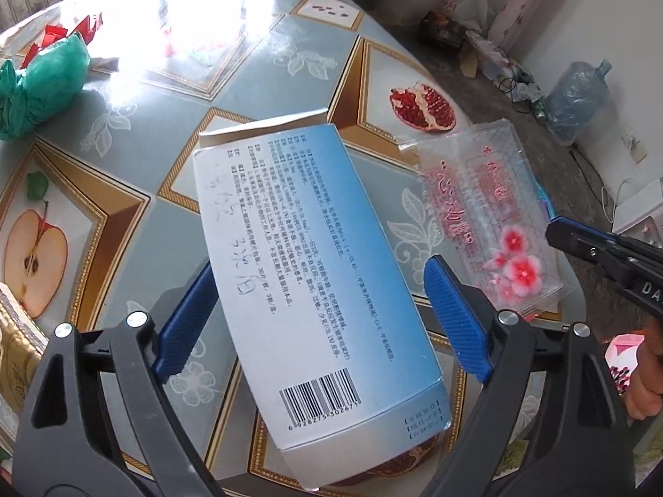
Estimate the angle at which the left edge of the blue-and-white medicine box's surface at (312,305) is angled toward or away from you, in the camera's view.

8 deg toward

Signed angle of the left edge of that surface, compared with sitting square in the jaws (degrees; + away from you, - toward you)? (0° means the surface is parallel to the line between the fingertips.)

-9

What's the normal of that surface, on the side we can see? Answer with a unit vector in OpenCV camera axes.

(0.20, -0.28, -0.94)

